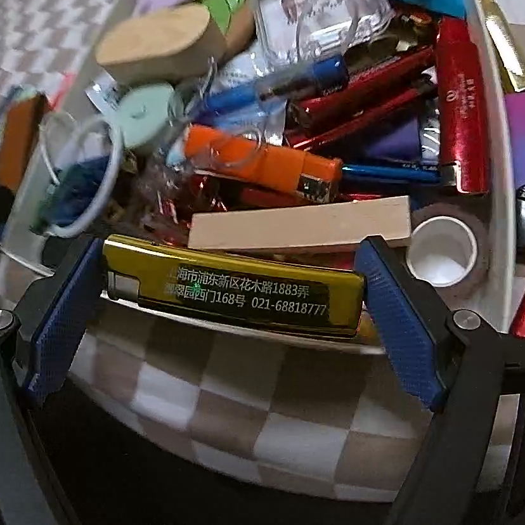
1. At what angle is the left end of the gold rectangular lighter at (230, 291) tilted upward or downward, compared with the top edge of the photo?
11° up.
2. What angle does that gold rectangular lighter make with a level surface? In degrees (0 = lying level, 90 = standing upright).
23°.
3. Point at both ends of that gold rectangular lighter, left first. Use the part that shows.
(99, 259) and (362, 311)
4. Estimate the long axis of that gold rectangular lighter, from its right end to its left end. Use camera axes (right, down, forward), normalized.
[-0.98, -0.18, 0.02]
